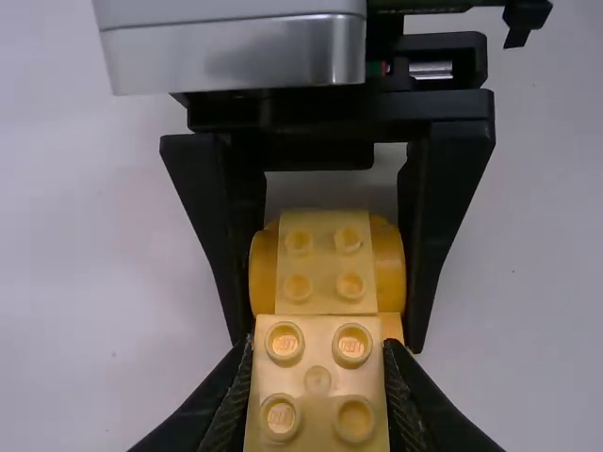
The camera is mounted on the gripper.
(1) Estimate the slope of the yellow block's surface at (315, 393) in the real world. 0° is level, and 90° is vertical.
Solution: 4°
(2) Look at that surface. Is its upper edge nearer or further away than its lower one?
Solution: further away
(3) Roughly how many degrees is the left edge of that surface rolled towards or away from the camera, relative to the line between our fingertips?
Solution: 0°
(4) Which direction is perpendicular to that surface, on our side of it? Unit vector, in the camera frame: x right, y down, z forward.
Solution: [-0.02, -0.54, -0.84]
